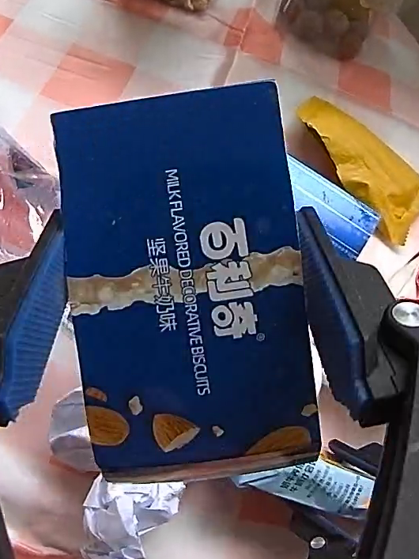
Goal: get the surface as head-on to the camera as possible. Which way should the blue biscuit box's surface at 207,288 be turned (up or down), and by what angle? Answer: turn it 1 deg up
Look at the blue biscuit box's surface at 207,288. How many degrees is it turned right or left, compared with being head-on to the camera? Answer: 2 deg right
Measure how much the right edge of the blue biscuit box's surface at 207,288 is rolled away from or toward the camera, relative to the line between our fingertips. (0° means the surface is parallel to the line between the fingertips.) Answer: 1 deg toward
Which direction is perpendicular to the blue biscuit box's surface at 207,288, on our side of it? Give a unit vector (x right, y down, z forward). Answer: [0.04, 0.01, -1.00]
